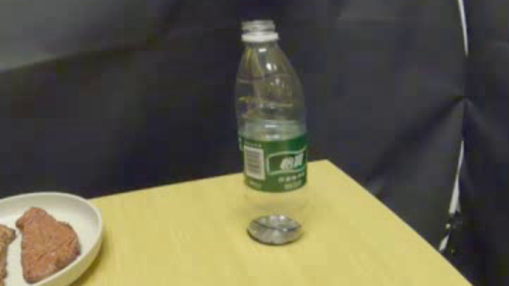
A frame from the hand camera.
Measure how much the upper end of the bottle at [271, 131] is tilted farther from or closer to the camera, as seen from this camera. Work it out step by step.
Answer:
Ends: upper [255, 20]; lower [275, 244]
Axis, lower to upper (right, down, forward): [-0.05, -0.98, -0.20]
Result: 11 degrees closer to the camera
